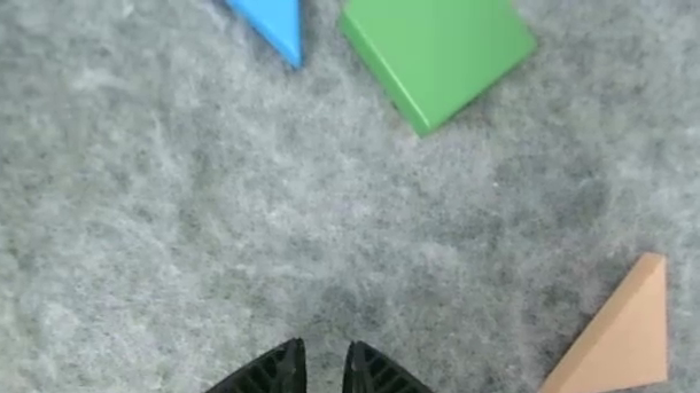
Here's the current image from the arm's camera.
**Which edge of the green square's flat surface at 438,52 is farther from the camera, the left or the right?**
Right.

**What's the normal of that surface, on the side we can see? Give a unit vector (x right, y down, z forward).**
x=0.12, y=-0.07, z=-0.99

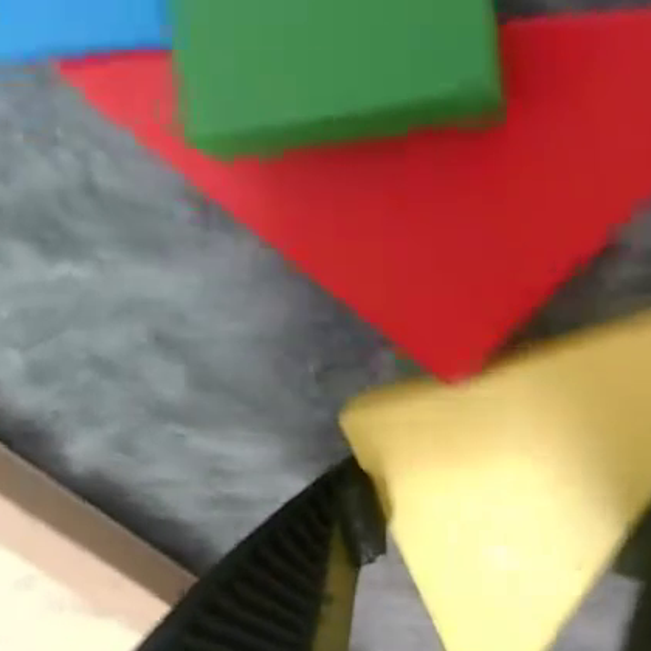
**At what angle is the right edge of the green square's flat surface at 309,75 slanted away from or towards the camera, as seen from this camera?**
17 deg towards.

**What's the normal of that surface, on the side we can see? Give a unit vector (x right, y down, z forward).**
x=-0.27, y=0.17, z=-0.95

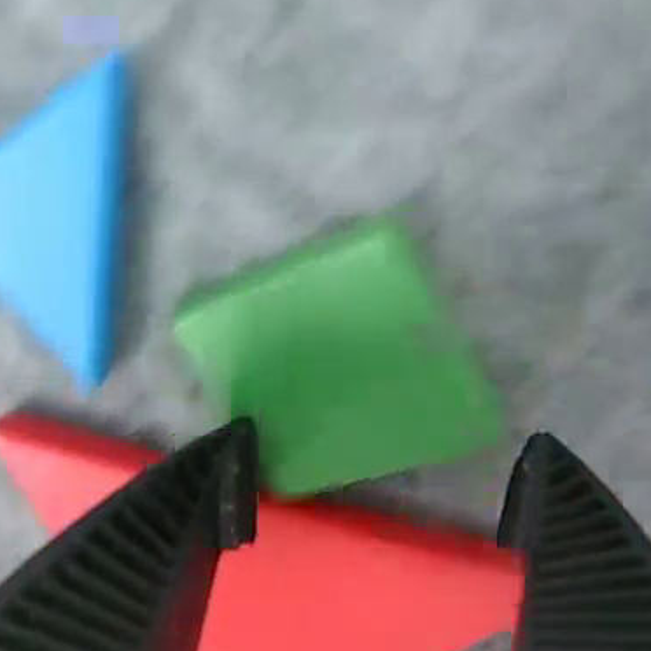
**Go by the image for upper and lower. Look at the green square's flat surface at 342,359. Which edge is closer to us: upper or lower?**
Upper.

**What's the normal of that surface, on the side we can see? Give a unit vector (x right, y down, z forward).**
x=0.05, y=0.34, z=-0.94

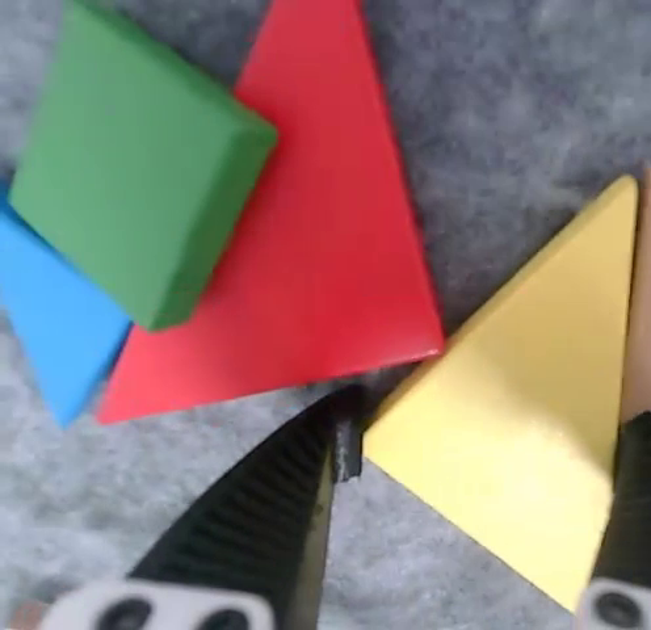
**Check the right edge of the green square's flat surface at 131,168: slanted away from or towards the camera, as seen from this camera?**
Towards.

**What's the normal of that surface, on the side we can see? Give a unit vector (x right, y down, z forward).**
x=-0.44, y=0.28, z=-0.86

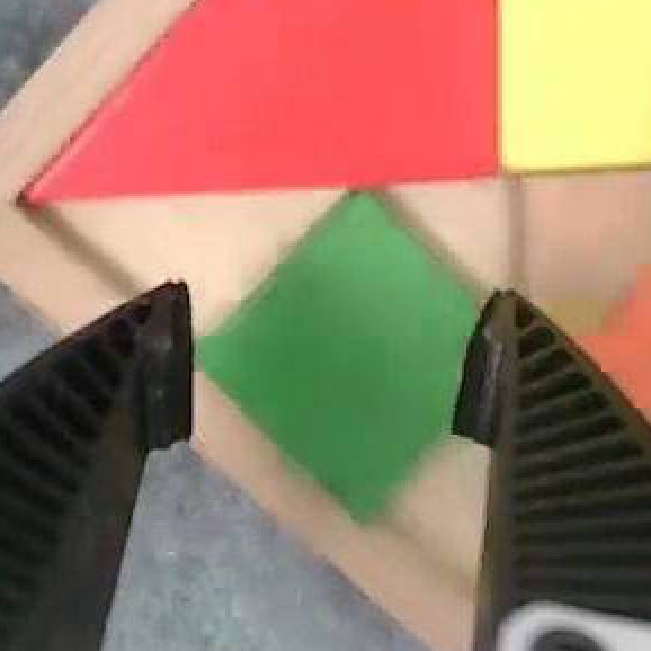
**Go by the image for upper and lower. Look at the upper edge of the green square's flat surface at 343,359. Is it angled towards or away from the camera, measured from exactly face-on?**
Towards.

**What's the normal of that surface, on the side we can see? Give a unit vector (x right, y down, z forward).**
x=0.07, y=0.33, z=-0.94

